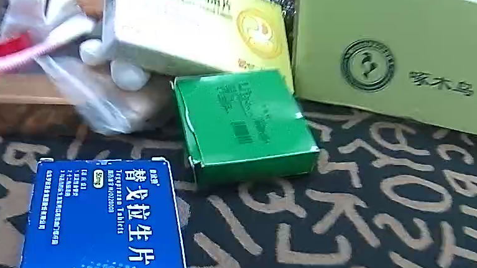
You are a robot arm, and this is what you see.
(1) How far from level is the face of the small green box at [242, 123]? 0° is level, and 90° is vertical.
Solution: 16°
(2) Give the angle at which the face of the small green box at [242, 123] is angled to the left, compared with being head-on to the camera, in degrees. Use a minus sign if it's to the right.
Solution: -8
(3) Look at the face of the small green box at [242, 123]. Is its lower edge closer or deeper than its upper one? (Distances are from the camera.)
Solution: closer
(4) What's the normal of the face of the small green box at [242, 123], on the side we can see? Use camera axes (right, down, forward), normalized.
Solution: [0.10, -0.63, -0.77]
